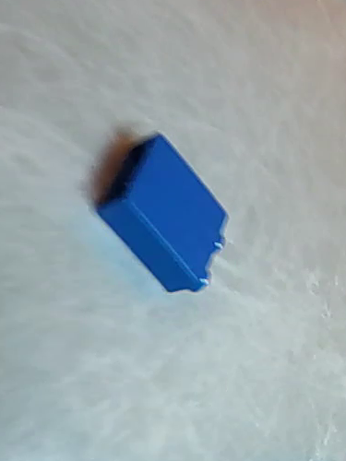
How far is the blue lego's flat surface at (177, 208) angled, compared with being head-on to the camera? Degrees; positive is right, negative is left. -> 46
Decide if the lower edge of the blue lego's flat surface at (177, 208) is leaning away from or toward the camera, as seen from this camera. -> toward
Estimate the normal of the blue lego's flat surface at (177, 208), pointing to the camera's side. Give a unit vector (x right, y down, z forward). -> [0.69, -0.21, -0.69]
